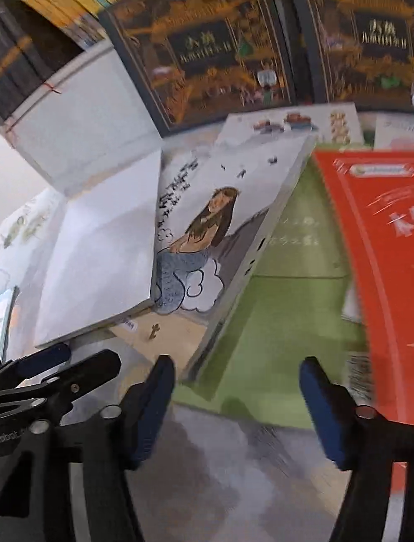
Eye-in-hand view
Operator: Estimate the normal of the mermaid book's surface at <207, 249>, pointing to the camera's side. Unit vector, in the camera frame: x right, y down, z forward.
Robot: x=-0.54, y=-0.48, z=-0.69
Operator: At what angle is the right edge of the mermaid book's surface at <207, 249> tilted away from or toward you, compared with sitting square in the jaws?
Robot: toward me by 28 degrees
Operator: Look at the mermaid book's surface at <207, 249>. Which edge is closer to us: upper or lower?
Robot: the lower edge
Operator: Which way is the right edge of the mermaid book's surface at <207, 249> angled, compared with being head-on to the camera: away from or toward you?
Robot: toward me
